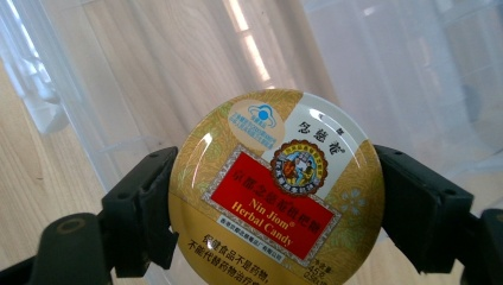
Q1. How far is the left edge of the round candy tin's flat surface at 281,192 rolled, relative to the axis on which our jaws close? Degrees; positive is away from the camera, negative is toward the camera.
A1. 0

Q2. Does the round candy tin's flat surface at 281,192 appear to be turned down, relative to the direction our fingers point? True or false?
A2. False

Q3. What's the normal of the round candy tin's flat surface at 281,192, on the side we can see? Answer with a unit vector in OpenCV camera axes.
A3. (0.01, 0.02, -1.00)

